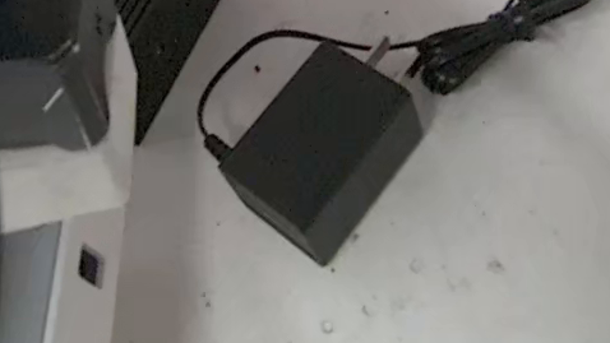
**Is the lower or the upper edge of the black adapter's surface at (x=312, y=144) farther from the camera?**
upper

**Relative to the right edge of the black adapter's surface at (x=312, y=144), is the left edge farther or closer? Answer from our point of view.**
farther

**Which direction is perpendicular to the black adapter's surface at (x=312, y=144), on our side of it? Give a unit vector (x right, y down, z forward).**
[-0.27, -0.45, -0.85]

